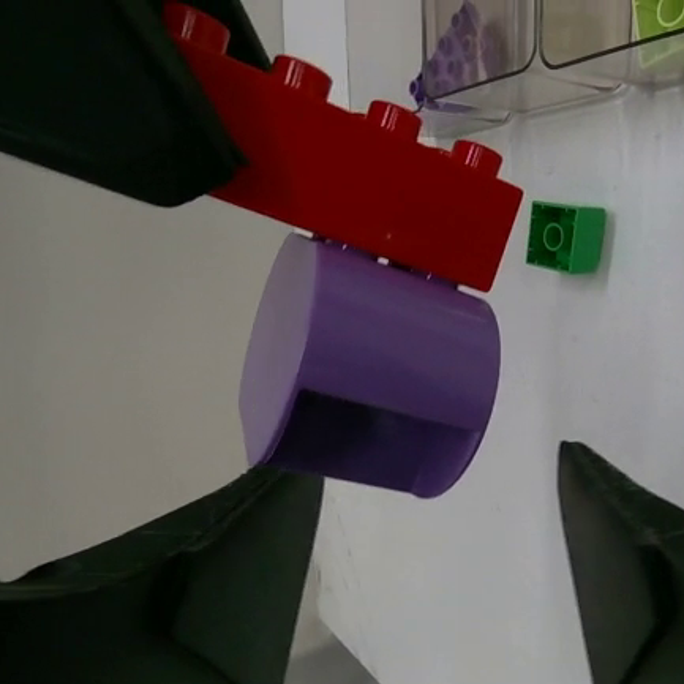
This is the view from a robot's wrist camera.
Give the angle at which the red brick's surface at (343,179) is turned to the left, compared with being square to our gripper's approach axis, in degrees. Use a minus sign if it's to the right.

-22

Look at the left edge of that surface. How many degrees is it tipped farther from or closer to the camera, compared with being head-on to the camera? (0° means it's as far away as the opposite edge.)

9° closer

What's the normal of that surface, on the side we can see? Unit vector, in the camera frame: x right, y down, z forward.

[0.16, 0.27, -0.95]

